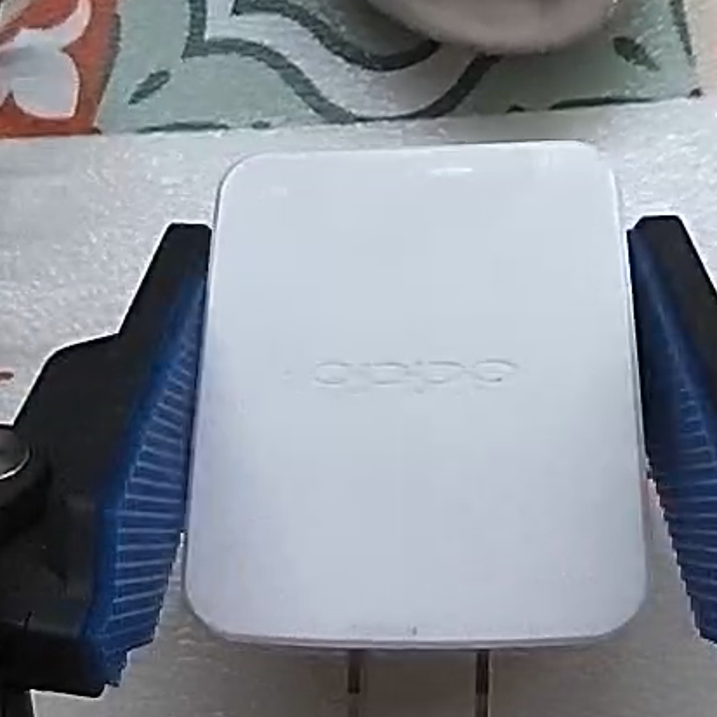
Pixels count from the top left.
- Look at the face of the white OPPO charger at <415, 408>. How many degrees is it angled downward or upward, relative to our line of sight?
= 16 degrees up.
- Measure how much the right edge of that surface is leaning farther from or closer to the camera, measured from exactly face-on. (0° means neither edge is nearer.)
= 7 degrees closer.
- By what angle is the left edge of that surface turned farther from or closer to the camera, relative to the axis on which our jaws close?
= 7 degrees farther.
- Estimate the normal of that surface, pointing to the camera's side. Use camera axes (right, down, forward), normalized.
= [-0.16, -0.33, -0.93]
